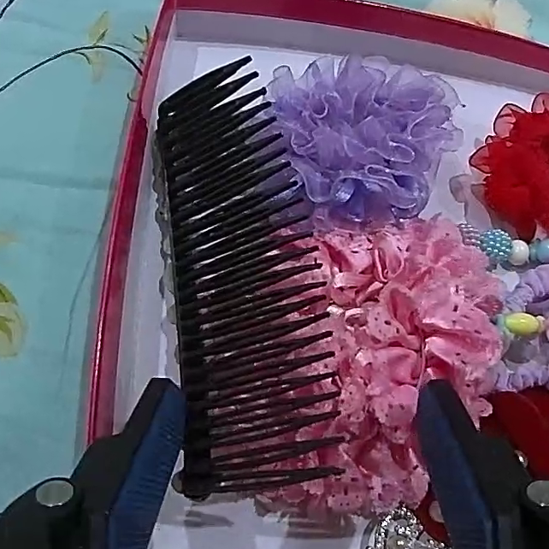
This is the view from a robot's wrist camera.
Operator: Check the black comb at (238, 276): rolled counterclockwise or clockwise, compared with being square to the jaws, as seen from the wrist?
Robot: counterclockwise
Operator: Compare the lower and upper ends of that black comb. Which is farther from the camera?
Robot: upper
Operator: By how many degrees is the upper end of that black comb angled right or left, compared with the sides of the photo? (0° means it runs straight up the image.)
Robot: 7 degrees left
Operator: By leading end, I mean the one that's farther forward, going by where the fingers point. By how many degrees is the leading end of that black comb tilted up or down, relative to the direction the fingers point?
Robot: 49 degrees up
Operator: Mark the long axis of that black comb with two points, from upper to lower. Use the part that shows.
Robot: (215, 58) and (269, 493)
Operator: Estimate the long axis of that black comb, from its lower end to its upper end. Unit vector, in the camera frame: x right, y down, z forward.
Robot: [-0.14, -0.91, 0.40]
